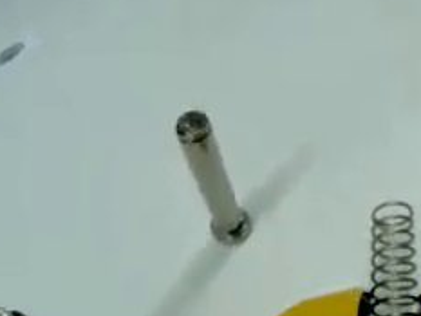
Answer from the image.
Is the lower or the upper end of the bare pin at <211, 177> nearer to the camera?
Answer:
upper
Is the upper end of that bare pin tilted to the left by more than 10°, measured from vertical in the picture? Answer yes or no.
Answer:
yes
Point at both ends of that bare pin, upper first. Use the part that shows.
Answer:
<187, 111> and <239, 242>
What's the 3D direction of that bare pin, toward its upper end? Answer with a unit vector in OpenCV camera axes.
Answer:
(-0.24, -0.66, -0.71)
